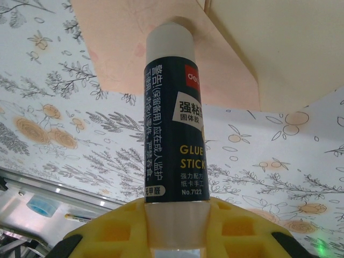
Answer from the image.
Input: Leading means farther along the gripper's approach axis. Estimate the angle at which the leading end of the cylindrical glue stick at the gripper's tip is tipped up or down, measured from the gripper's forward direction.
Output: 51° up
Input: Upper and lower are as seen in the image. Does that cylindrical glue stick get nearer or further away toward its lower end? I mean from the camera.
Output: nearer
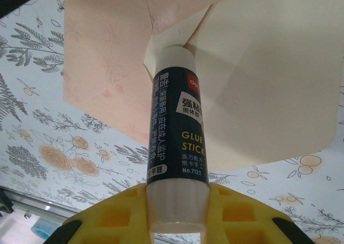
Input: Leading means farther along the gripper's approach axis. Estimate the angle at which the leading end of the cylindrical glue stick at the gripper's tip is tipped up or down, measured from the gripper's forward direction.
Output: 34° up
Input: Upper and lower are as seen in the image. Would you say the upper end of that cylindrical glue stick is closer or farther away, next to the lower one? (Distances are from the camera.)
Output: farther away
